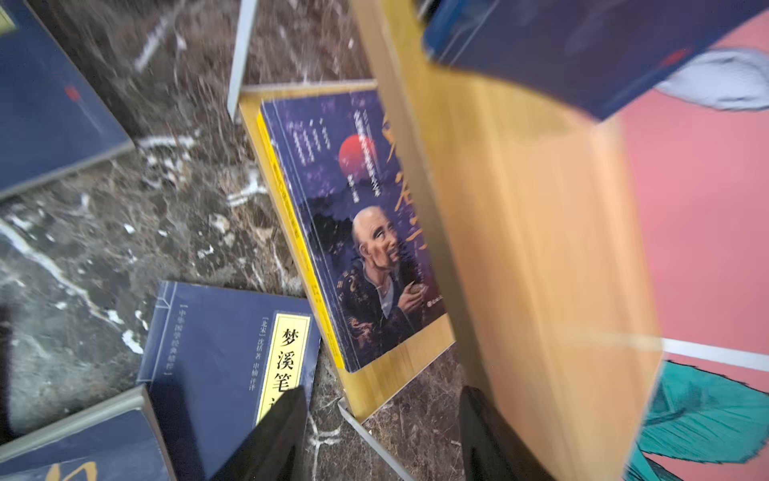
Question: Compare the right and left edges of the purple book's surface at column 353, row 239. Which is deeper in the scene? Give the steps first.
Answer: Normal (right, down, forward): (0.47, -0.07, -0.88)
Result: right

